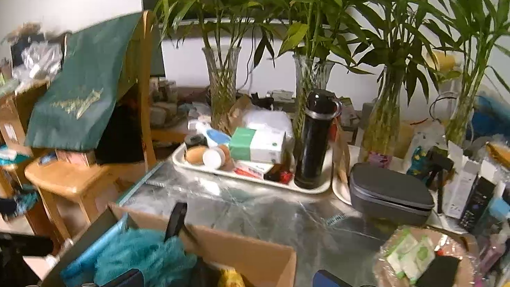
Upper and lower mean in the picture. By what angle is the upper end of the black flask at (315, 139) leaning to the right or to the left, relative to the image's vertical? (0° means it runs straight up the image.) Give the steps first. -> Ends: upper (323, 89); lower (304, 188)
Result: to the right by 11°
